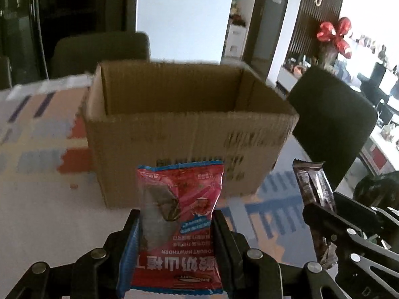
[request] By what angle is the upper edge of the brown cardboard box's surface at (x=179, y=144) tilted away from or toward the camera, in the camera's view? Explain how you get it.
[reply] Normal (right, down, forward): x=0.25, y=0.70, z=-0.67
Result: 44° toward the camera
